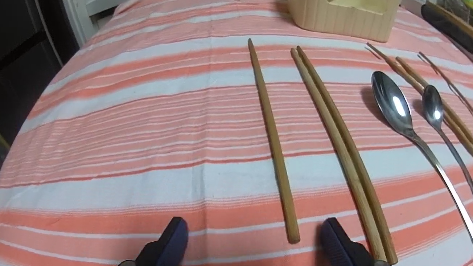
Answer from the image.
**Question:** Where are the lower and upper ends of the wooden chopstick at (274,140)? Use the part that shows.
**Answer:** (294,243) and (249,38)

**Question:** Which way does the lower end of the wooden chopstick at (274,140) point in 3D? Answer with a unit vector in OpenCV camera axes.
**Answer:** [0.07, 0.74, -0.66]

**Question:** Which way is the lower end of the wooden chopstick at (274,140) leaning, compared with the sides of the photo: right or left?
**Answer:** Right.

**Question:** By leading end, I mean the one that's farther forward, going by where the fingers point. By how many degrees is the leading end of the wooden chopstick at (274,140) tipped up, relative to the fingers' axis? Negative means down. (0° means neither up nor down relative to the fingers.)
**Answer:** 41

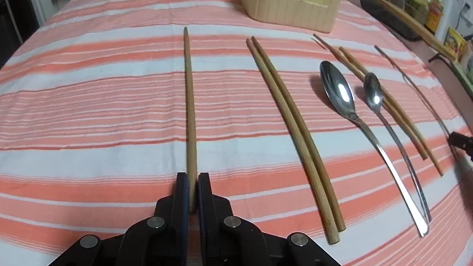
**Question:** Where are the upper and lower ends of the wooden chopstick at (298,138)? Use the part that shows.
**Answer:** (245,39) and (334,243)

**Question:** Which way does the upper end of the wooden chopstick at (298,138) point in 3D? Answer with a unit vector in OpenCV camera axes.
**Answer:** [-0.22, -0.79, 0.58]

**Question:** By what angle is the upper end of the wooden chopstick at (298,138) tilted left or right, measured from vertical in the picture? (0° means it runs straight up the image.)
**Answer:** Left by 23 deg.

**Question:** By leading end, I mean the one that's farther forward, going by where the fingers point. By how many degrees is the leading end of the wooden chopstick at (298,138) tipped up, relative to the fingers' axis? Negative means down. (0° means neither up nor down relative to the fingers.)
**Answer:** 35

